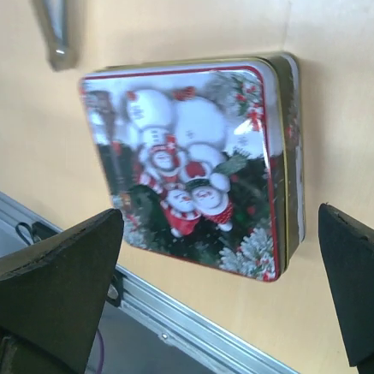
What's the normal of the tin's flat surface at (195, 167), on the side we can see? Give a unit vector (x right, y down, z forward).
(-0.56, 0.43, -0.71)

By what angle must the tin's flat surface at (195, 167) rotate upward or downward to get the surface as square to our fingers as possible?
turn it down by 24 deg

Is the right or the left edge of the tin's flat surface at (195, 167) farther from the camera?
left

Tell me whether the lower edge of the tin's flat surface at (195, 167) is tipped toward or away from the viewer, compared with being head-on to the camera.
away

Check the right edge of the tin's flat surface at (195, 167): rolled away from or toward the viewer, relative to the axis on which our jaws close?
toward

